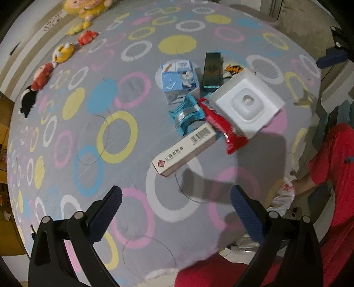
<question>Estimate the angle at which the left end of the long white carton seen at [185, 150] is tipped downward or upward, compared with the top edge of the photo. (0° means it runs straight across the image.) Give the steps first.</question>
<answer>Ends: left [156, 170]; right [214, 129]
Result: 35° downward</answer>
